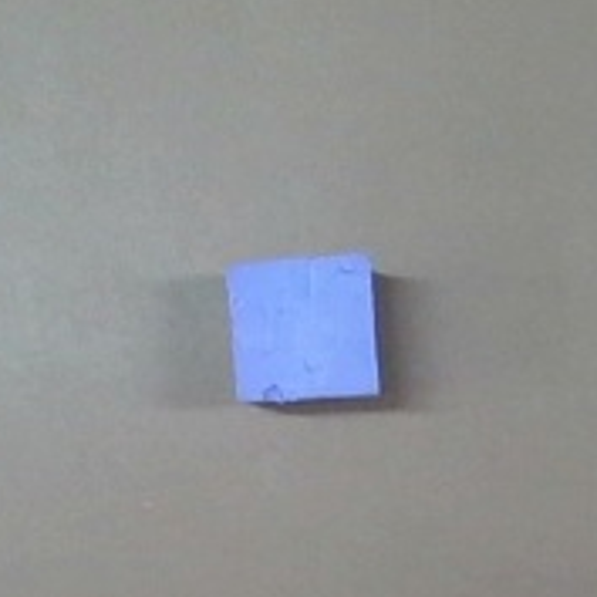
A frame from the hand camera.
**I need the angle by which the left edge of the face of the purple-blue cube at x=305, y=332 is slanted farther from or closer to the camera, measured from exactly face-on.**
closer by 3°

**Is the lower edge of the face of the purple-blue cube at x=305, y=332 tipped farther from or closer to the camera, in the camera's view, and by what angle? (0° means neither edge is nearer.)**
closer by 1°

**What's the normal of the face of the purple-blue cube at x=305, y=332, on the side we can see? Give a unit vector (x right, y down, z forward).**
x=0.04, y=-0.04, z=-1.00

